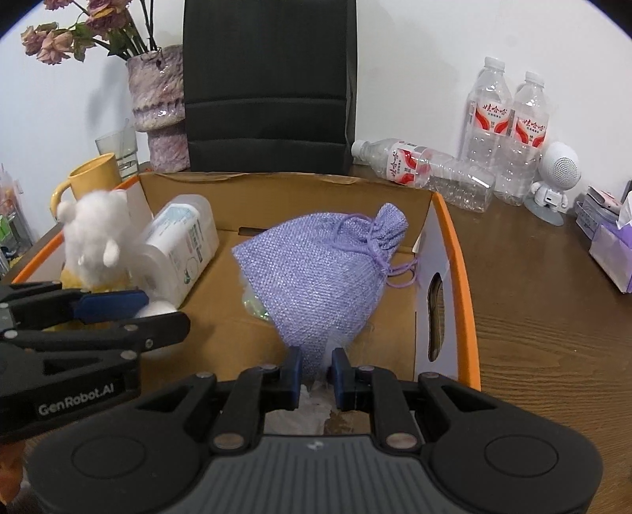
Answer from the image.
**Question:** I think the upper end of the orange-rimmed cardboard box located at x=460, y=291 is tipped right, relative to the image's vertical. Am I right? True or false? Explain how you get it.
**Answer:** Ends: upper x=438, y=191; lower x=471, y=392
Result: false

